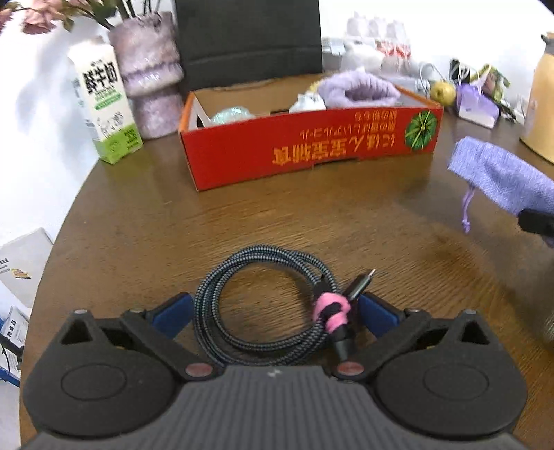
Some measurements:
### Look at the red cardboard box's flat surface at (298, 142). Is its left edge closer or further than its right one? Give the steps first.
Normal (right, down, forward): x=0.25, y=0.67, z=-0.70
Result: closer

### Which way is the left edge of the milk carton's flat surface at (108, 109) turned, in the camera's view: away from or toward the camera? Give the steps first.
Normal (right, down, forward): x=0.81, y=0.33, z=-0.49
Result: toward

